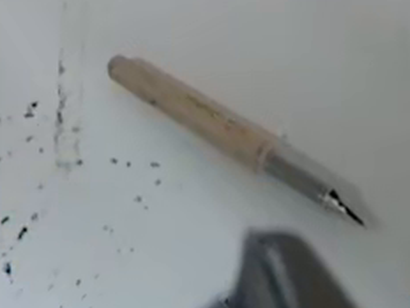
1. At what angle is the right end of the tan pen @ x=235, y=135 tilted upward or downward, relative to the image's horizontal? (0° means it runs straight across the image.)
down by 31 deg
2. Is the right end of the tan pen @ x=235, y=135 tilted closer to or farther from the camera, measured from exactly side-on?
closer
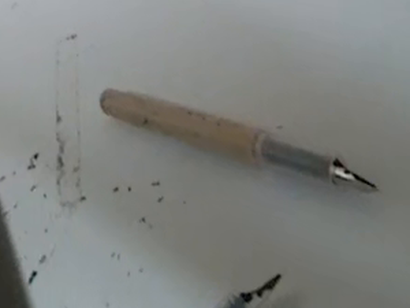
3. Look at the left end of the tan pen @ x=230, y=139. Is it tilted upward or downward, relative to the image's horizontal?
up
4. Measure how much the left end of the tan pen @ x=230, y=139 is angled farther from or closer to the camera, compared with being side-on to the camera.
farther by 39 deg
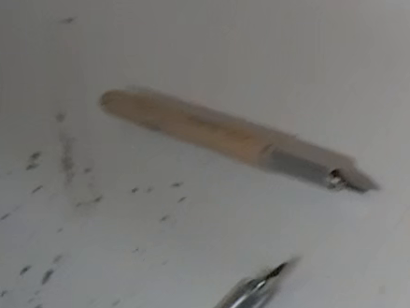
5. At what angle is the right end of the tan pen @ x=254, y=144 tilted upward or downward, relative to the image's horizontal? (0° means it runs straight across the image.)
down by 19 deg
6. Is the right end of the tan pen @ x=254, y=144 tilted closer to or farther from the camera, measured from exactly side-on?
closer
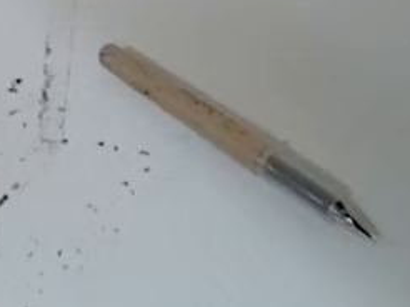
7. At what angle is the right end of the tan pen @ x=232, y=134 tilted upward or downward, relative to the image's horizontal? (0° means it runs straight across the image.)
down by 33 deg
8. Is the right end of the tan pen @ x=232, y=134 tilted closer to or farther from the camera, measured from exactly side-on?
closer
